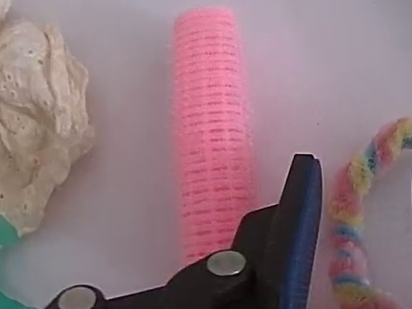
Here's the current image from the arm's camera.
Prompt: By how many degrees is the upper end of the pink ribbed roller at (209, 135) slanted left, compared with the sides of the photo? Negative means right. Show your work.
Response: Ends: upper (207, 8); lower (219, 262)
Result: 3

